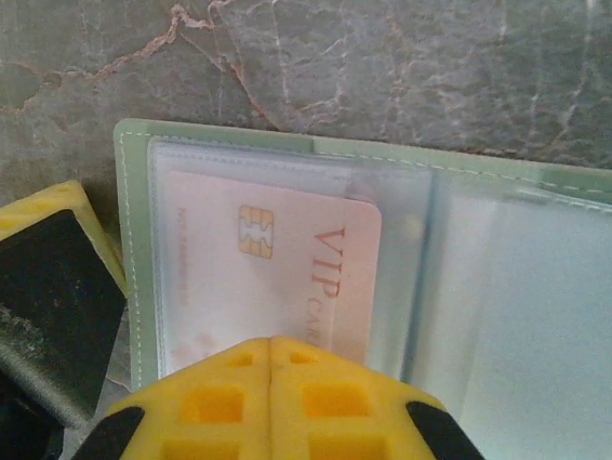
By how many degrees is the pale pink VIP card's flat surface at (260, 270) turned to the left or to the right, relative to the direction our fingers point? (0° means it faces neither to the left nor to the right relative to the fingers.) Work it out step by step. Normal (right, down, forward): (-0.45, 0.23, -0.86)
Fingers: (-0.07, -0.51, 0.86)
Result: To the left by 32 degrees
